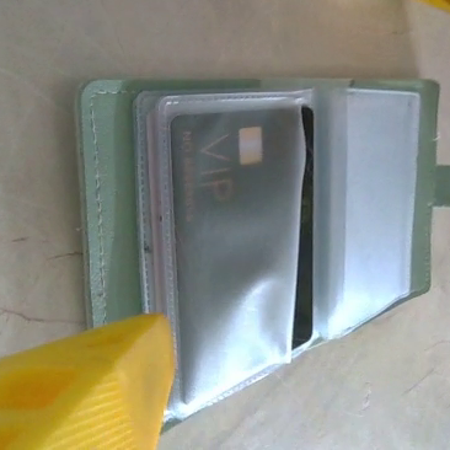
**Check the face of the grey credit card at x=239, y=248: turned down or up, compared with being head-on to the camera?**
Down

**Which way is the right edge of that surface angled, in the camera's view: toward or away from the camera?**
Away from the camera

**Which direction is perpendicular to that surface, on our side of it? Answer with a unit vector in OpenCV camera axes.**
(0.55, 0.22, -0.80)

